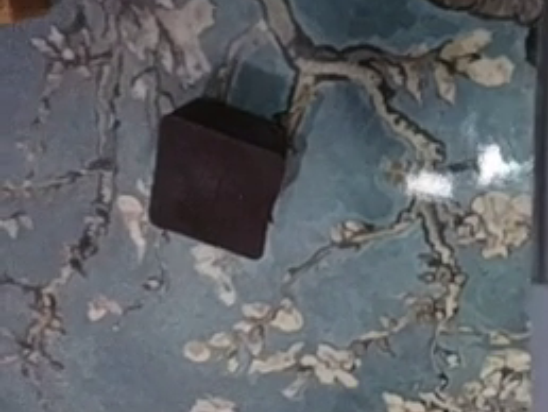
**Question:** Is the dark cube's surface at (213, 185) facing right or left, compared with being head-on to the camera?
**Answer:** left

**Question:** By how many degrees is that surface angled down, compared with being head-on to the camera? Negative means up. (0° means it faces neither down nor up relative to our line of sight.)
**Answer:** 30

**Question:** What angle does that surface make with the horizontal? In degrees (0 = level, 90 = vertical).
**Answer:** 1 deg

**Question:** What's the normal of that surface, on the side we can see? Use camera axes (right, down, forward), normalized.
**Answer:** x=-0.25, y=0.50, z=-0.83

